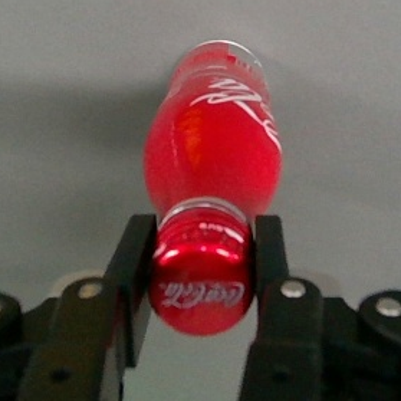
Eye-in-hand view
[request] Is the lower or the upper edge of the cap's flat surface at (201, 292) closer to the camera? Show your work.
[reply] Normal (right, down, forward): (-0.03, 0.42, -0.91)
Result: the upper edge
